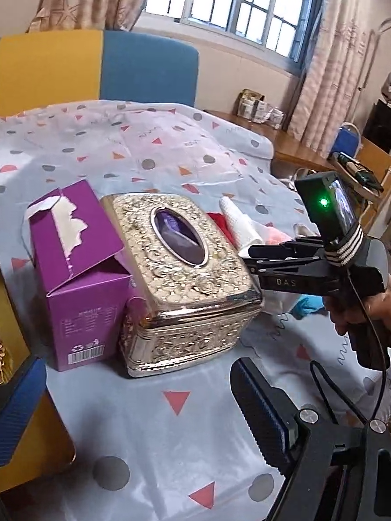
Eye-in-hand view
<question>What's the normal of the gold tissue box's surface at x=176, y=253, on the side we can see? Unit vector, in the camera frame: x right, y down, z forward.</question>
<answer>(0.31, -0.70, -0.64)</answer>
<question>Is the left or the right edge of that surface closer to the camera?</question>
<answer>The left edge.</answer>
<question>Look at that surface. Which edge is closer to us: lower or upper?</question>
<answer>The lower edge.</answer>
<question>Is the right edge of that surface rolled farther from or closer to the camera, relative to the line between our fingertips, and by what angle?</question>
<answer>Farther from the camera by 8°.</answer>
